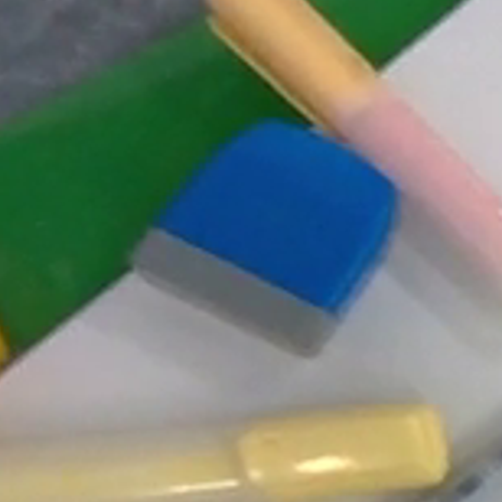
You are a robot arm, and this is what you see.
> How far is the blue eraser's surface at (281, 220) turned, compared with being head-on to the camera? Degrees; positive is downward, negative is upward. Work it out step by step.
Normal (right, down, forward): [-0.03, -0.32, -0.95]
Result: -20
